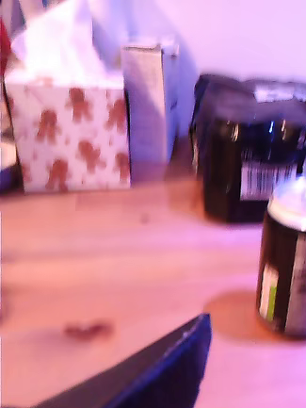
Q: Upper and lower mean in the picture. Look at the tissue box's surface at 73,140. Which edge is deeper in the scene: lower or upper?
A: Lower
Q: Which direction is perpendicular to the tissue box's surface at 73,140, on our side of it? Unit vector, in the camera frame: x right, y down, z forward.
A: (0.07, 0.43, -0.90)
